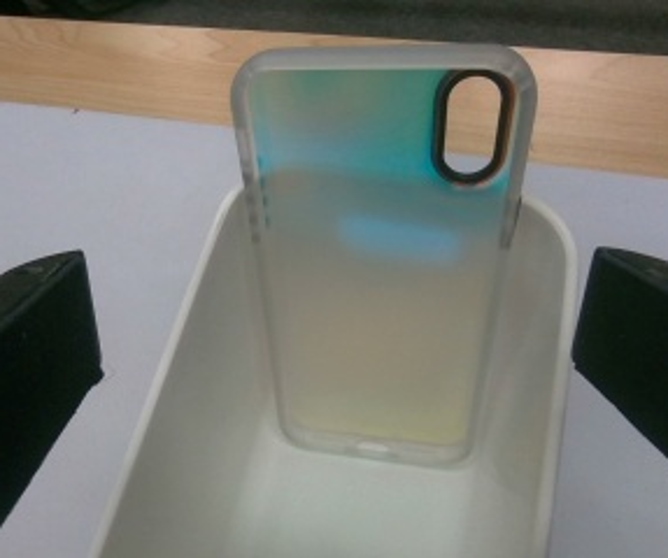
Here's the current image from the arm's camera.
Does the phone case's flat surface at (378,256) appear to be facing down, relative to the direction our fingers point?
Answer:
yep
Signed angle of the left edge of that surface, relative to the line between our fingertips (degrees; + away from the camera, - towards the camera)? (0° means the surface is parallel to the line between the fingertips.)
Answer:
12
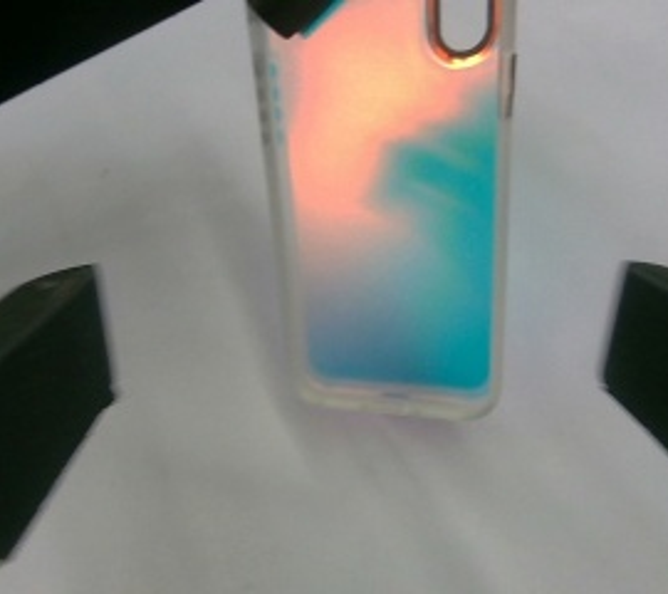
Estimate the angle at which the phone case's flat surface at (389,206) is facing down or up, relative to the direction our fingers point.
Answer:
down by 7 deg
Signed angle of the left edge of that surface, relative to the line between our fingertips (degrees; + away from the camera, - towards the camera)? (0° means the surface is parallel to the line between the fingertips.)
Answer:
16
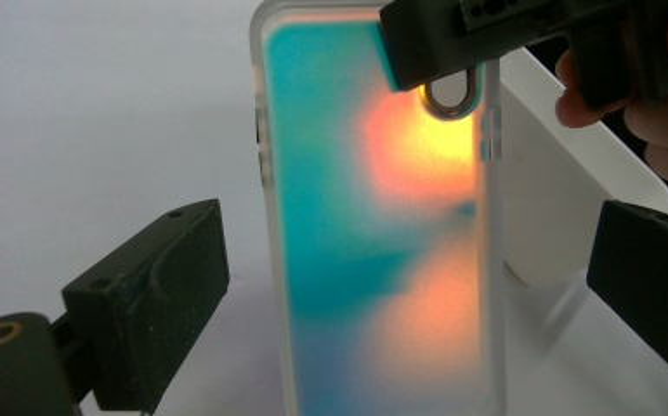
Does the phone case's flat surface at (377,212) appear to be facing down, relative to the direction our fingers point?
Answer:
nope
